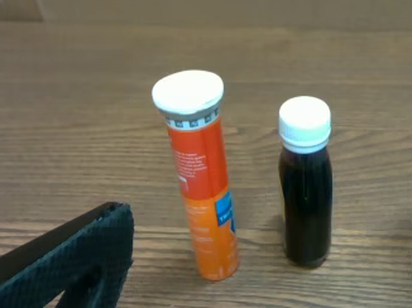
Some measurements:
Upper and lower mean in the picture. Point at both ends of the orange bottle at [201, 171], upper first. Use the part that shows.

[184, 71] and [220, 279]

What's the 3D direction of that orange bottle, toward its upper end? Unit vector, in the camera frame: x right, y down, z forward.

(-0.14, -0.76, -0.63)

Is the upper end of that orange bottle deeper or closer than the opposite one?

Closer

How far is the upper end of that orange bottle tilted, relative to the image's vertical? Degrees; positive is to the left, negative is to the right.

10

